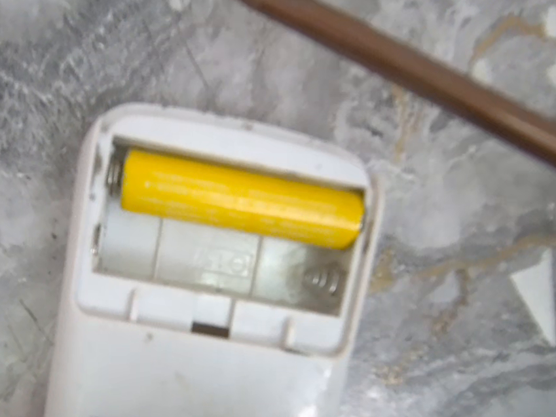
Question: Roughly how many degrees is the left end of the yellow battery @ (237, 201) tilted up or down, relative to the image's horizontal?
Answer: Up by 10°

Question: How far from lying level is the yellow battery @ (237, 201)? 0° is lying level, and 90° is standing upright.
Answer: 1°

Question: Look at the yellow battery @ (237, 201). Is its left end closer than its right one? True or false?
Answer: True

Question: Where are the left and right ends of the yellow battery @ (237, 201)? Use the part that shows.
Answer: (121, 181) and (362, 224)

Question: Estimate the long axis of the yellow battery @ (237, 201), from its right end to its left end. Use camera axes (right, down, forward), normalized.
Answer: (-0.94, -0.18, -0.27)

